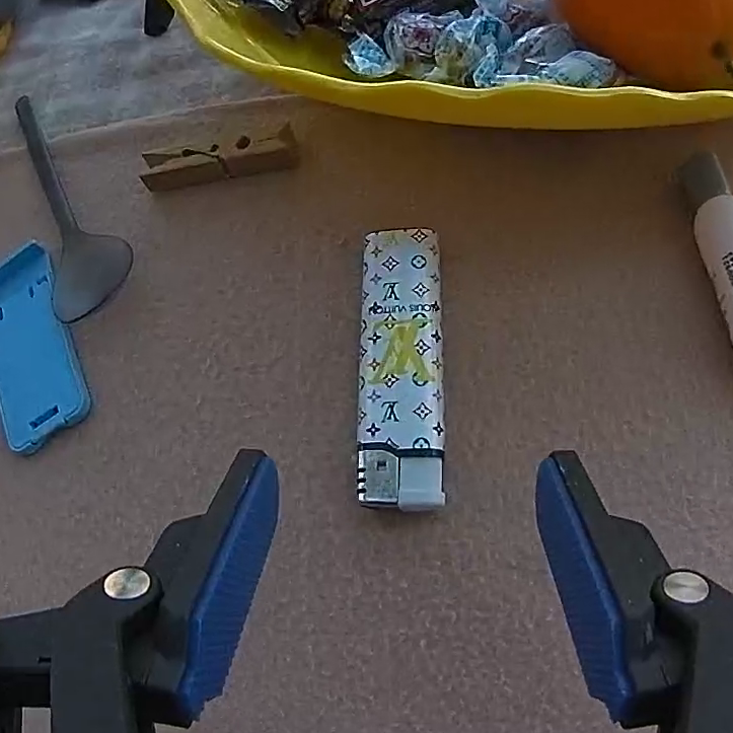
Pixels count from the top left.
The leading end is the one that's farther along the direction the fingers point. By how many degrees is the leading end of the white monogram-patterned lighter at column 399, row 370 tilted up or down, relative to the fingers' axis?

up by 49°

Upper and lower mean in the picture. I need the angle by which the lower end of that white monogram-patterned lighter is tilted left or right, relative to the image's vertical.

left by 1°

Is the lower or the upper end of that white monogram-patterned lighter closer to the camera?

lower

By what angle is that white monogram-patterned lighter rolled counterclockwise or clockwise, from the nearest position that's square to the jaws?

clockwise by 1°

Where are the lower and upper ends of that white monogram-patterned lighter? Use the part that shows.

column 396, row 511 and column 402, row 228

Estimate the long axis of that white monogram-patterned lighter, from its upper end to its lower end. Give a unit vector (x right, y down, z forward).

x=-0.04, y=0.94, z=-0.34

